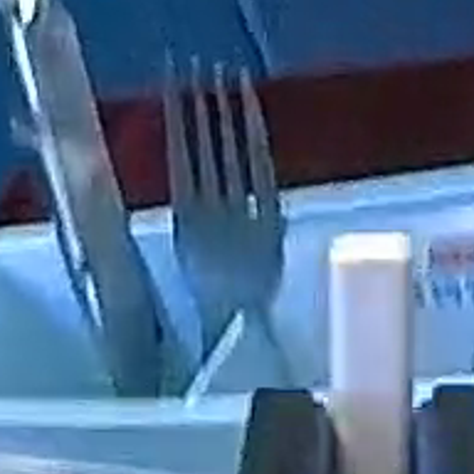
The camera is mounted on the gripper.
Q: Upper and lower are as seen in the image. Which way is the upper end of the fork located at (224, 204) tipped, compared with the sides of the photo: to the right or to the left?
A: To the left
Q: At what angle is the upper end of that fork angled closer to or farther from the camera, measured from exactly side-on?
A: 24 degrees closer to the camera
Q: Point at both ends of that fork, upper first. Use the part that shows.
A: (203, 60) and (246, 348)
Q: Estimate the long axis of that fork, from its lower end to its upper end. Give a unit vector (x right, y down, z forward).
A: (-0.13, -0.90, -0.43)
